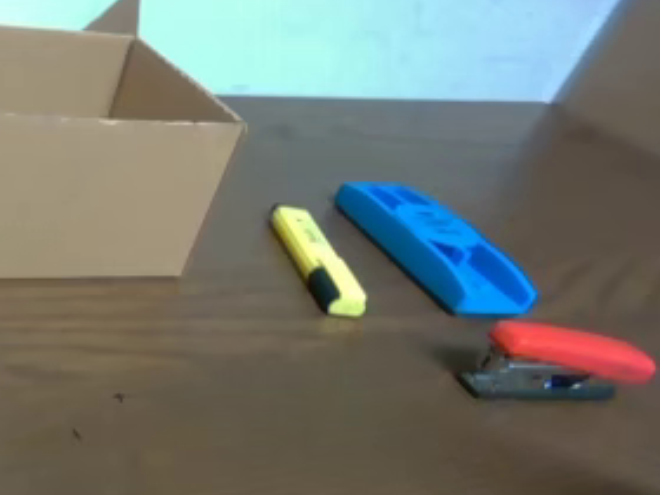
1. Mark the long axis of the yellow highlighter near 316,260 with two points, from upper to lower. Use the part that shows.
279,204 and 354,318
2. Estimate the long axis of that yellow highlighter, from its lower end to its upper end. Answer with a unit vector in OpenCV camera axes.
(-0.35, -0.54, 0.76)
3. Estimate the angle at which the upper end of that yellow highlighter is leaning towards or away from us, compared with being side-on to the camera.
Away from us by 50 deg.
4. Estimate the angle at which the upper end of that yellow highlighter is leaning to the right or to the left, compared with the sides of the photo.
To the left by 34 deg.
